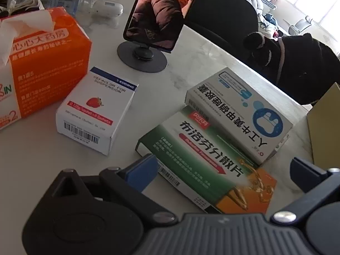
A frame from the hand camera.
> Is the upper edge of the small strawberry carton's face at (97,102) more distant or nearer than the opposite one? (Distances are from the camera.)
more distant
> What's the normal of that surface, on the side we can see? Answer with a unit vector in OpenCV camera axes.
(0.35, -0.62, -0.71)
